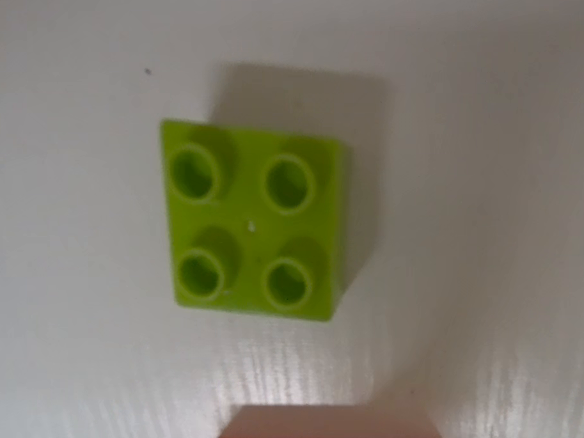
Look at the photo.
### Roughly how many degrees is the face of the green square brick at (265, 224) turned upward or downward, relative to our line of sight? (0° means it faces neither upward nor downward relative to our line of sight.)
6 degrees downward.

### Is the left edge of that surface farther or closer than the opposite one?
Farther.

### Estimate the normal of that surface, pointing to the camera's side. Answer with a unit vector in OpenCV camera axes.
x=-0.18, y=0.09, z=-0.98

